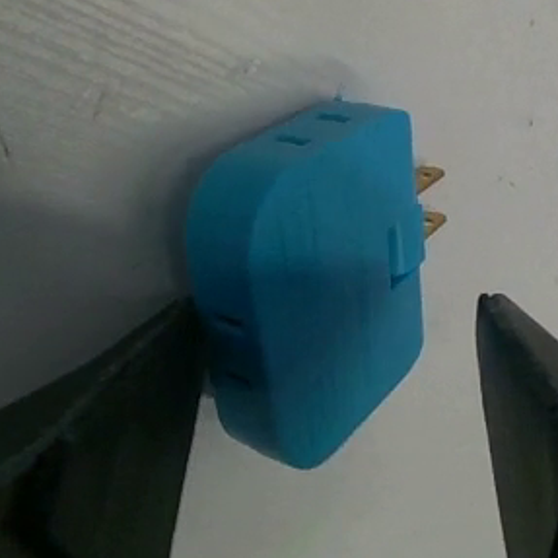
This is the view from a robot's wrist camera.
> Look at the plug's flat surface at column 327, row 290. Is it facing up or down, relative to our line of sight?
Down
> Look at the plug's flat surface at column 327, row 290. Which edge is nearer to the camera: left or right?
Left
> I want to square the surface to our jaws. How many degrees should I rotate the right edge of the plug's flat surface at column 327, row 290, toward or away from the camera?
Turn it toward the camera by 53°
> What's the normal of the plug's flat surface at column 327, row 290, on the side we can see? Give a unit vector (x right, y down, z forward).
[0.72, 0.21, -0.66]
